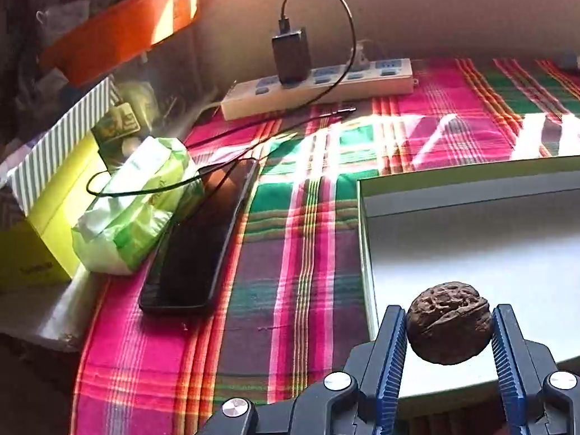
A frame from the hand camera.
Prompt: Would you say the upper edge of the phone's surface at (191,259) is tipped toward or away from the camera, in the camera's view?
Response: away from the camera

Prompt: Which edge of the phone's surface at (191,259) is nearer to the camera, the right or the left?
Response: the right edge

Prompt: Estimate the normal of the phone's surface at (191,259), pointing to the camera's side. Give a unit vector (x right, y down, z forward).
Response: x=-0.30, y=-0.72, z=-0.63

